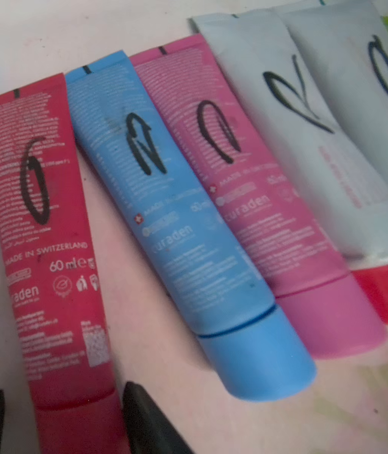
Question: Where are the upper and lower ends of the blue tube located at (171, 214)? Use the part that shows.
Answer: (79, 61) and (281, 399)

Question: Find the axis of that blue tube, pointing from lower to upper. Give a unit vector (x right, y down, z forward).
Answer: (-0.51, -0.85, 0.15)

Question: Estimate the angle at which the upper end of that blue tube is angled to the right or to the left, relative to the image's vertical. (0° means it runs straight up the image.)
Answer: 31 degrees to the left

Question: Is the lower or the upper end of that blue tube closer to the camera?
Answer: The lower end

